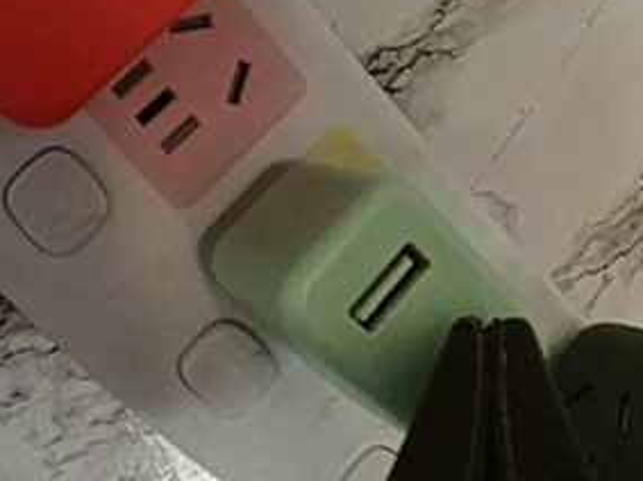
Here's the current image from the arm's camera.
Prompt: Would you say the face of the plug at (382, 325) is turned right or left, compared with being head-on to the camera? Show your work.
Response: Normal (right, down, forward): (0.38, 0.18, -0.91)
Result: Right.

